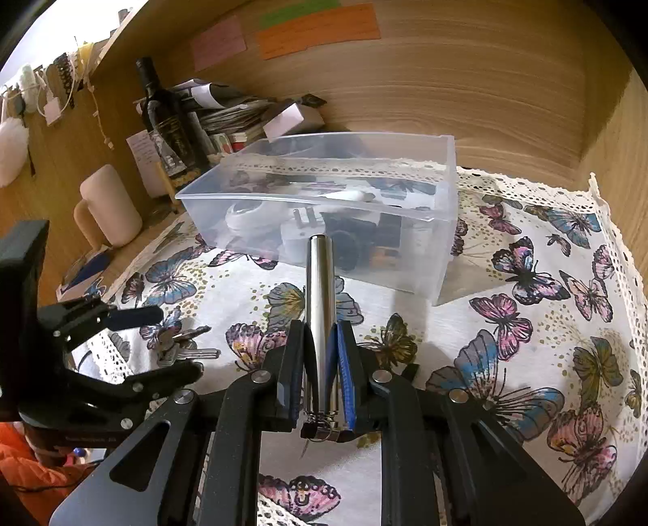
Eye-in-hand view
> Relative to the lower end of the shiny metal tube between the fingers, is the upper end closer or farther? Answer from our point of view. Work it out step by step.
Ends: upper 317,234; lower 327,420
Axis, lower to upper (right, down, forward): (-0.05, -0.79, 0.61)
Result: farther
